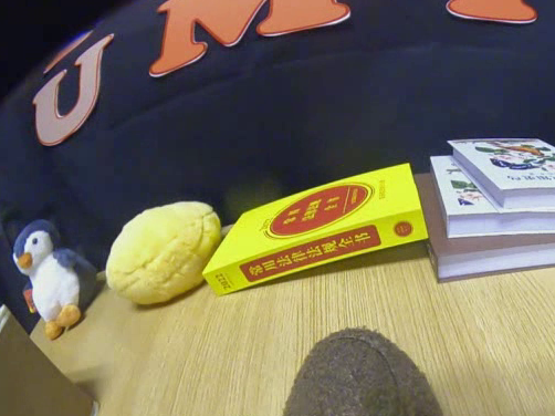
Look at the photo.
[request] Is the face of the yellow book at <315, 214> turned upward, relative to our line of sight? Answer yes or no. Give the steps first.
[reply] Normal (right, down, forward): (-0.44, -0.84, -0.32)
Result: Yes
